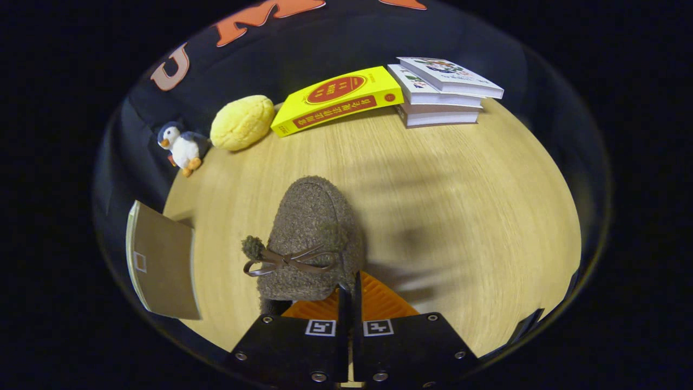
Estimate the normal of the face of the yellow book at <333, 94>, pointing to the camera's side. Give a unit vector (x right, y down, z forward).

x=-0.37, y=-0.43, z=-0.82

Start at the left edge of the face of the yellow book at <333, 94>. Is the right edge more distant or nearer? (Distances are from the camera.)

Nearer.

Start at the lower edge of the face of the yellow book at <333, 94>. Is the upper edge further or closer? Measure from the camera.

Further.

